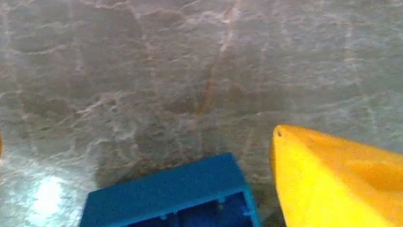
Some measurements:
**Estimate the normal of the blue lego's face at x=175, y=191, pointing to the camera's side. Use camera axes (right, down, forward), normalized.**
(-0.27, -0.91, -0.33)

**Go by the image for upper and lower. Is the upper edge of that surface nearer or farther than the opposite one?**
farther

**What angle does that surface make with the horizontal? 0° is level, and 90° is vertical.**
89°

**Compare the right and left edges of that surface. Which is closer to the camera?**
right

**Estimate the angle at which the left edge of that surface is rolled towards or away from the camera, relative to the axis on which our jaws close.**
17° away

